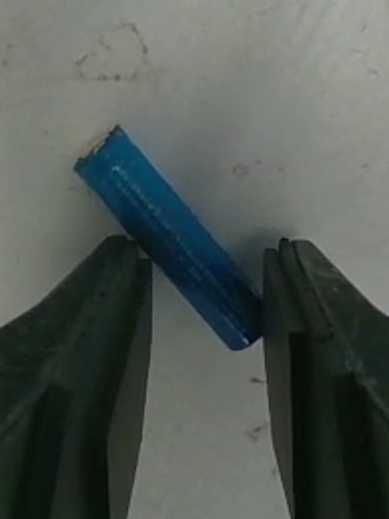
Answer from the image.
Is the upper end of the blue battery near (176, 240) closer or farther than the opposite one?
closer
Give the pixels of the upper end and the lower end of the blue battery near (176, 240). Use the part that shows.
(93, 144) and (260, 337)
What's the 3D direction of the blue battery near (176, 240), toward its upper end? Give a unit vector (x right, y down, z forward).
(-0.63, -0.73, -0.27)
